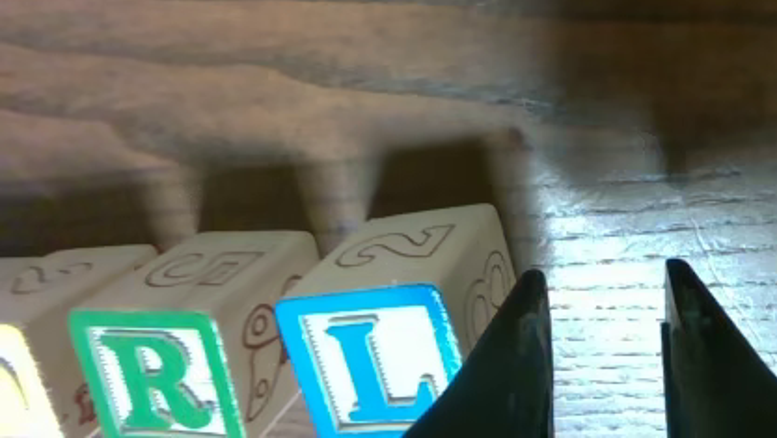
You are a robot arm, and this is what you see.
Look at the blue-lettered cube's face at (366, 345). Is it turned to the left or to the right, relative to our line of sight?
Left.
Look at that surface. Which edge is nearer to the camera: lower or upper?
Upper.
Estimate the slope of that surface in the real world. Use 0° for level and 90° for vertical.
2°.
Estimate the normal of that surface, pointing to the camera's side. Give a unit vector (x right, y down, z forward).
(-0.42, 0.39, -0.82)
